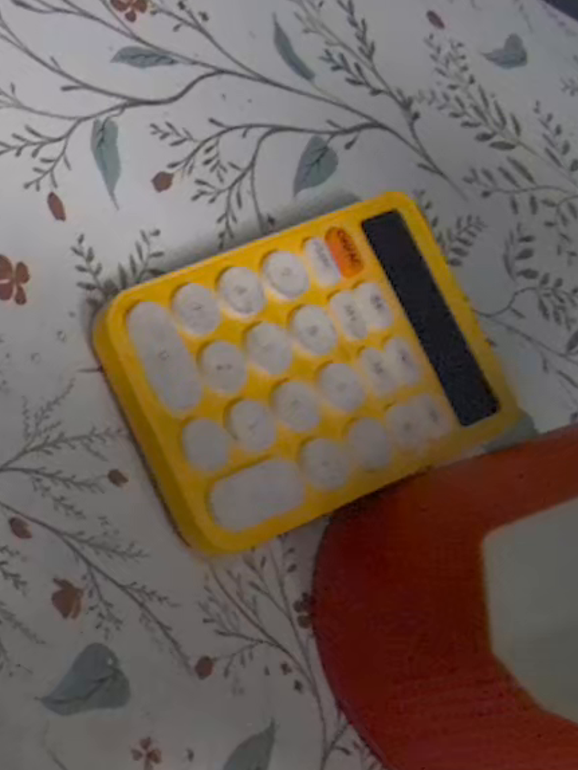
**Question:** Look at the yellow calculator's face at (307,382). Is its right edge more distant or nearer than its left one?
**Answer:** more distant

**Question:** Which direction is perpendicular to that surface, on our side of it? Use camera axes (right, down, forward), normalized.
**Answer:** [0.75, -0.36, -0.55]

